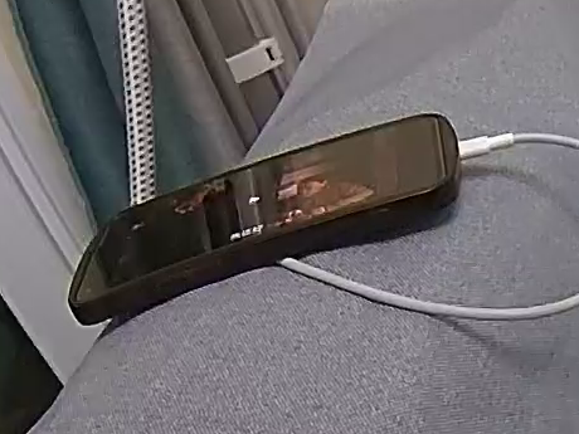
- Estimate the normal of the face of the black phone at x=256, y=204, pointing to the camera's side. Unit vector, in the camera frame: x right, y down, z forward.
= (-0.32, -0.83, -0.46)
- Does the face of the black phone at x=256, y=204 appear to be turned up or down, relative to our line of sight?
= up
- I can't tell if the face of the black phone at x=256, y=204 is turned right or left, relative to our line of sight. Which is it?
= left
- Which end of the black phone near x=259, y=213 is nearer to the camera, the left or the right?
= the right end
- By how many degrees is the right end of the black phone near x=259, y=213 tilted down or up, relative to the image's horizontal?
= 18° up
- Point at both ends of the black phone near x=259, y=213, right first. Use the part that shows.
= x=460, y=156 and x=64, y=286
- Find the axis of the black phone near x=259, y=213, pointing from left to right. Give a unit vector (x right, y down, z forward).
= (0.94, -0.26, -0.20)
